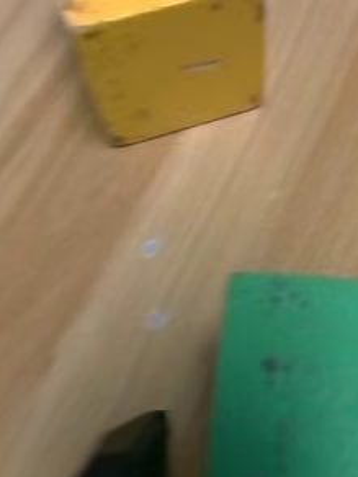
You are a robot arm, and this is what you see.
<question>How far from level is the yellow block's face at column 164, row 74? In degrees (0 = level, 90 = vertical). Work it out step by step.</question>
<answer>Normal (right, down, forward): (0.27, 0.83, -0.50)
Up: (-0.11, -0.46, -0.88)
Result: 89°</answer>
